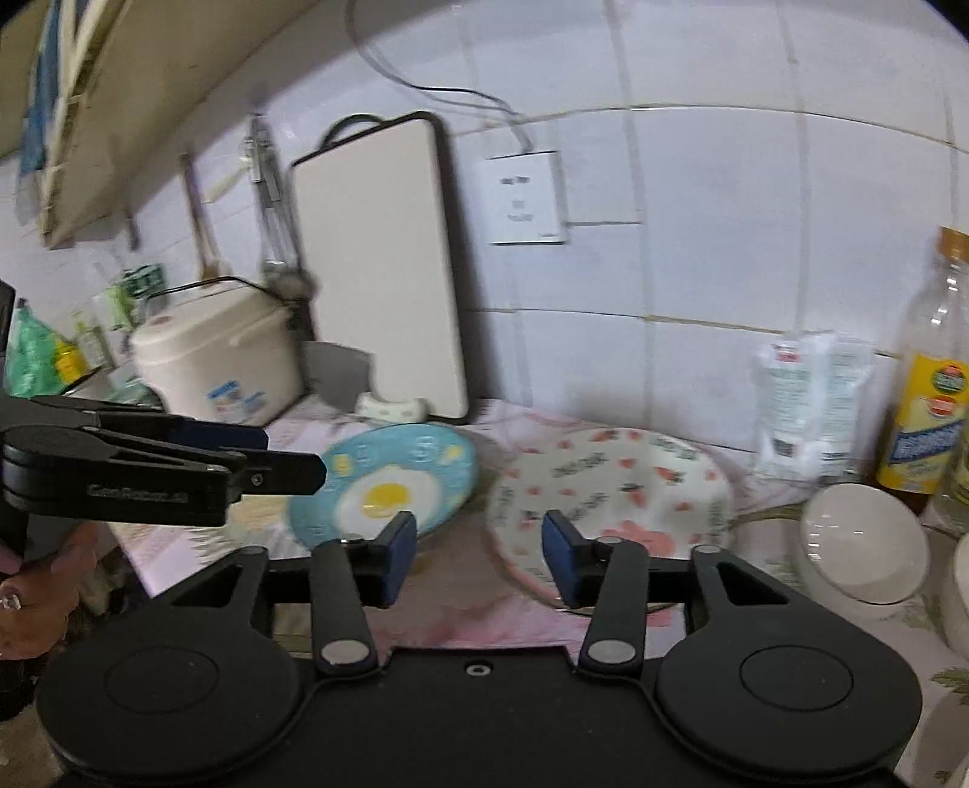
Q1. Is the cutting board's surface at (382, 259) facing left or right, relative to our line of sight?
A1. left

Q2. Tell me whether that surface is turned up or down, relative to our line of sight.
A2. down

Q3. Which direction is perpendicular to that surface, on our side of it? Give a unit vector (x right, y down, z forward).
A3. [-0.54, 0.37, -0.75]

